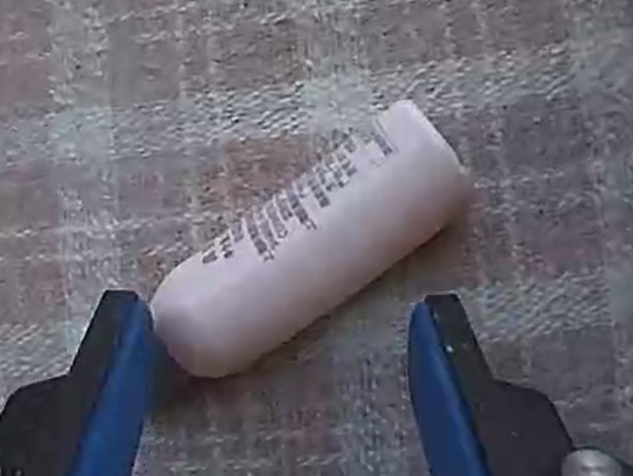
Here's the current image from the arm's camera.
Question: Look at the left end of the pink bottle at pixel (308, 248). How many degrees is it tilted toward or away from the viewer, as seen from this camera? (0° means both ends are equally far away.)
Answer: Away by 7 deg.

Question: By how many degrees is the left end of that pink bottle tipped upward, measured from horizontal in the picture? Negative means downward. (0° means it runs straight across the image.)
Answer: -35

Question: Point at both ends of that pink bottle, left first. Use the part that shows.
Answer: (164, 346) and (449, 147)

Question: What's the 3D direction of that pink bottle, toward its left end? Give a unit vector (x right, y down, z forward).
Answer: [-0.81, 0.57, 0.11]

